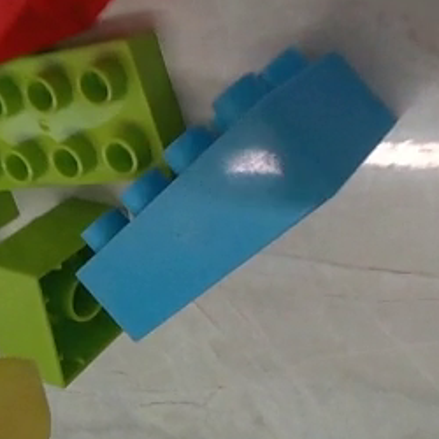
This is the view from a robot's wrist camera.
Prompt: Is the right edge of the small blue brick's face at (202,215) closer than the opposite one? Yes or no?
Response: Yes

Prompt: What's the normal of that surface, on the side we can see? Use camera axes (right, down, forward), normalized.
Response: (-0.48, 0.49, -0.72)

